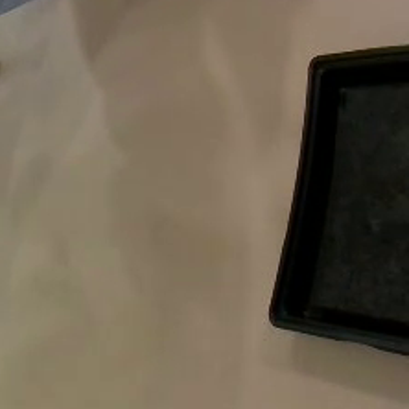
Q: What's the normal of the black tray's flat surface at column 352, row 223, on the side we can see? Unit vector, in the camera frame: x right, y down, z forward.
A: [-0.58, -0.32, -0.75]
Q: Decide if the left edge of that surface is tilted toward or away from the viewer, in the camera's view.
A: Away
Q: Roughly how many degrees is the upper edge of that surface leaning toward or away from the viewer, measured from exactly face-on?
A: Away by 20 degrees
